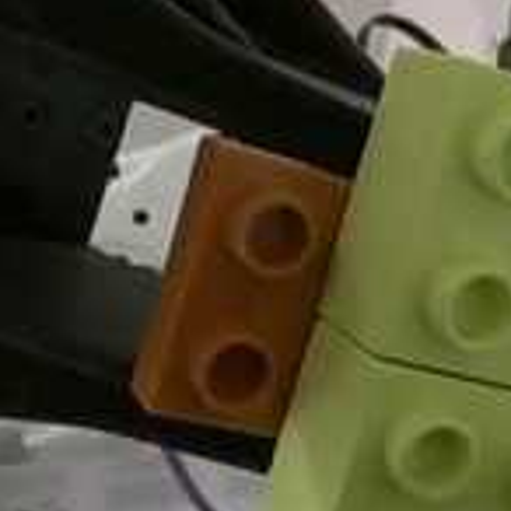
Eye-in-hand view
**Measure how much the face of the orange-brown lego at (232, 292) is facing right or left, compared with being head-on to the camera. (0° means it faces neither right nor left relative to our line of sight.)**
1 degree left

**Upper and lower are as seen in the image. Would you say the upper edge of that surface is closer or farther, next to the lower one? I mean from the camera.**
closer

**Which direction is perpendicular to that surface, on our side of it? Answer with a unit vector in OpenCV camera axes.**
[0.00, 0.17, -0.99]

